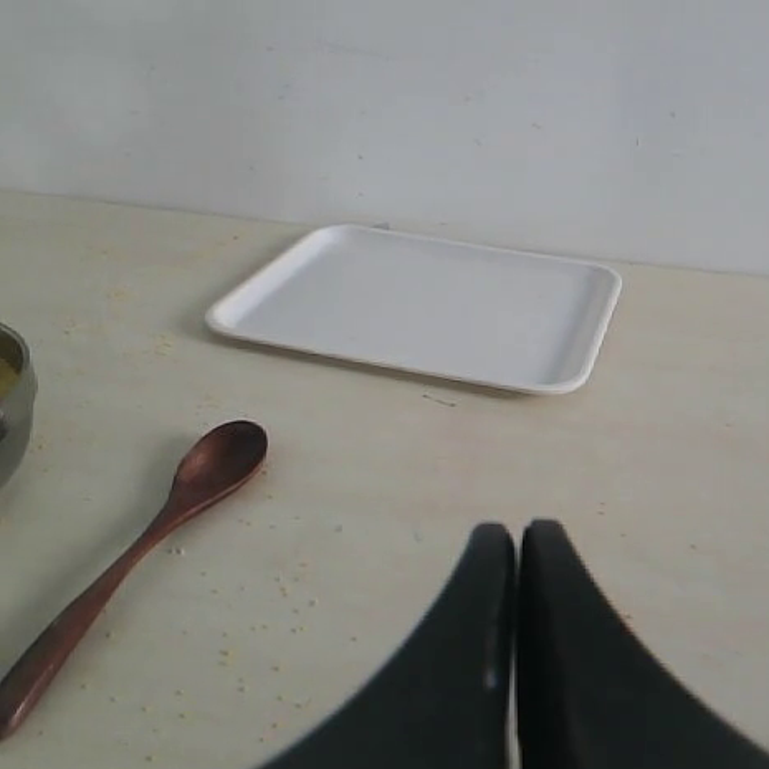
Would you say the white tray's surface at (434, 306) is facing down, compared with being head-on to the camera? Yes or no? No
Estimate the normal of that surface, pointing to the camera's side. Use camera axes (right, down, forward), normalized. x=-0.04, y=-0.84, z=-0.54
